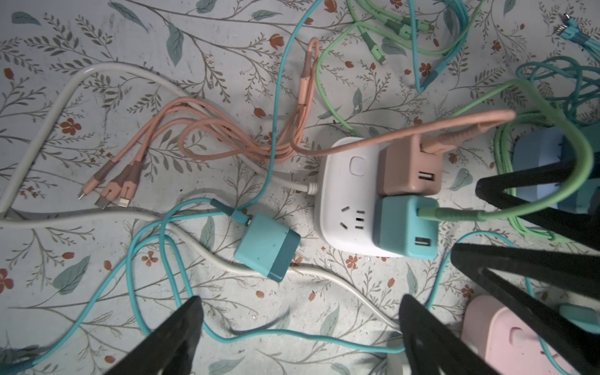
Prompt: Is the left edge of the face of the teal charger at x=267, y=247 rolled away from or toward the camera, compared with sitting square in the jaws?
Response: Toward.

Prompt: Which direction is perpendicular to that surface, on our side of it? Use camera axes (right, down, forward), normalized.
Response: (0.21, -0.28, -0.94)

